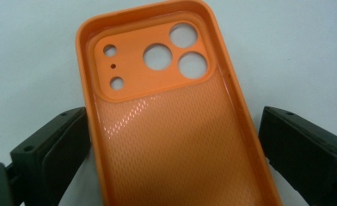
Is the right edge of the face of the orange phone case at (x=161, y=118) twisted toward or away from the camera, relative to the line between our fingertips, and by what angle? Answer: 1 degree away
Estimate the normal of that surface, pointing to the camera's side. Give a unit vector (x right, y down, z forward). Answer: x=0.08, y=-0.19, z=-0.98
